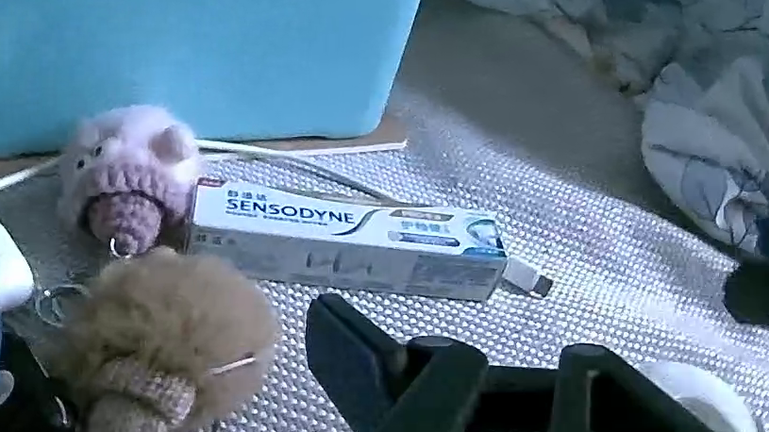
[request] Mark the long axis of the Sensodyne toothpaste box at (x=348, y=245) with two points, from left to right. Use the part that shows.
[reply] (x=190, y=220) and (x=505, y=267)
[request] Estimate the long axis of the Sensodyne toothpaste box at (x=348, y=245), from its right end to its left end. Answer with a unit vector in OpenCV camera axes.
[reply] [-0.96, -0.15, -0.25]
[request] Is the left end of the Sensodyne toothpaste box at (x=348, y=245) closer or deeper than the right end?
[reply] closer
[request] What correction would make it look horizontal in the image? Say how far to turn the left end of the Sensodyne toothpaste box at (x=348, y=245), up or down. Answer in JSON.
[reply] {"turn": "down", "degrees": 8}
